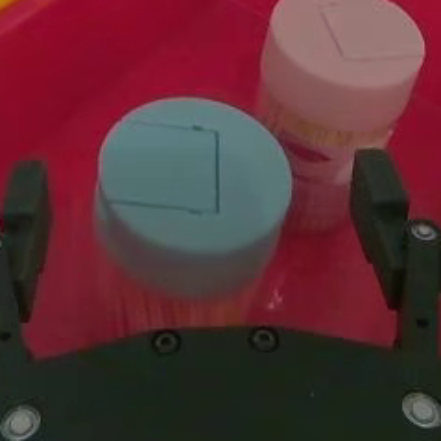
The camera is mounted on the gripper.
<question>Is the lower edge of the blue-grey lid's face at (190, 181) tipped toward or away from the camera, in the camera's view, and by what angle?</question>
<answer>35 degrees toward the camera.</answer>
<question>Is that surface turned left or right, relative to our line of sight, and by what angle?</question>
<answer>6 degrees right.</answer>
